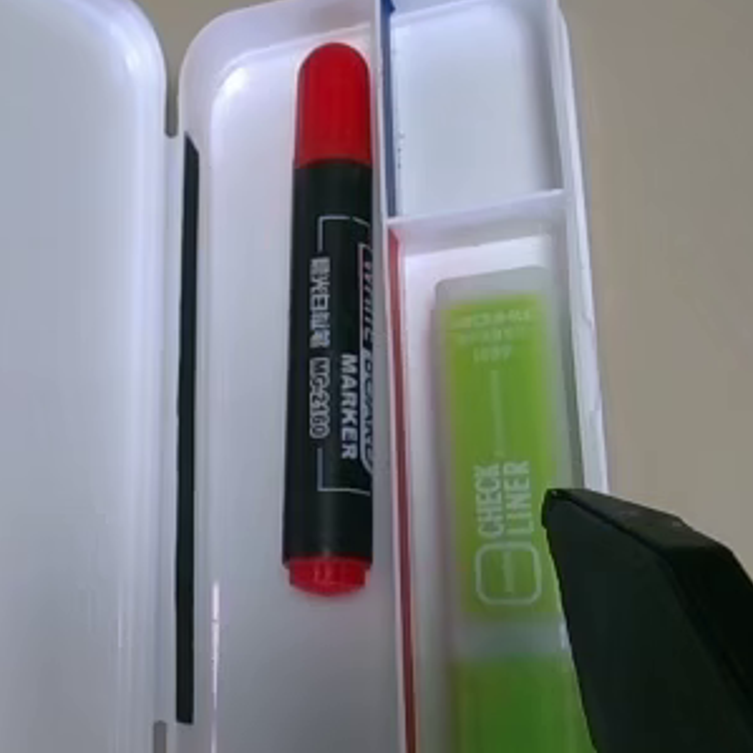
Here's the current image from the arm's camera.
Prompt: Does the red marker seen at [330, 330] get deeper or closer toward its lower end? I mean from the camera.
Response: Closer.

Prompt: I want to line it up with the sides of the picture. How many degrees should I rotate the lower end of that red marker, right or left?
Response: 0 degrees.

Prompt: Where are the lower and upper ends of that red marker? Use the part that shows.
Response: [329, 595] and [331, 44]

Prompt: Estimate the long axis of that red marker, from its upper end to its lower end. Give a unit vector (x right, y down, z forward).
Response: (0.02, 0.94, -0.35)

